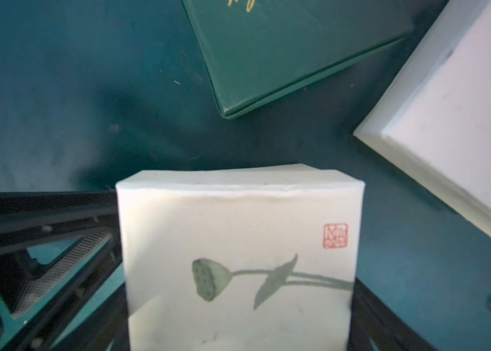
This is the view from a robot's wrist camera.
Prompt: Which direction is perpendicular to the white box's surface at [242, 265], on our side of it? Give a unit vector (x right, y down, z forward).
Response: [0.08, 0.15, -0.99]

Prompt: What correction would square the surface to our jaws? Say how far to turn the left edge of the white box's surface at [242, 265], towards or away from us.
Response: Turn it 2 degrees away from us.

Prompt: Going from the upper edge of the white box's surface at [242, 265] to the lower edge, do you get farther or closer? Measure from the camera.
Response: Farther.

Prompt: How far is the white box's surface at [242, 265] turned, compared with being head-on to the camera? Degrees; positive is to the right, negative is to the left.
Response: 4

